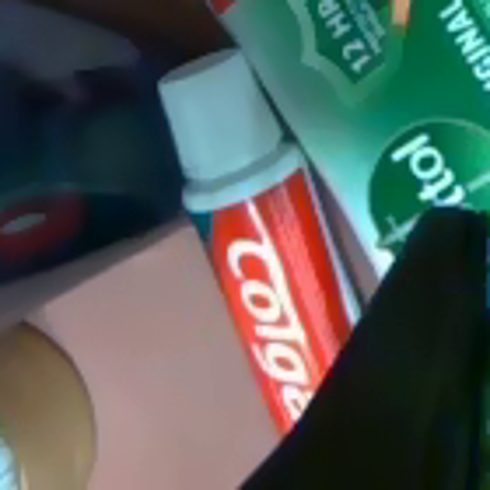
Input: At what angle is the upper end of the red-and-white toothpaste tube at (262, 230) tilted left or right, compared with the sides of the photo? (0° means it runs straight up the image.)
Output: 20 deg left.
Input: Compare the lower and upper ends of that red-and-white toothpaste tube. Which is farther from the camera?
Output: Lower.
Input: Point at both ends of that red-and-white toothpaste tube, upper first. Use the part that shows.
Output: (201, 59) and (328, 412)
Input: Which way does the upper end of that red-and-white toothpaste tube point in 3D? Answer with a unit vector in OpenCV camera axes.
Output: [-0.36, -0.91, -0.23]
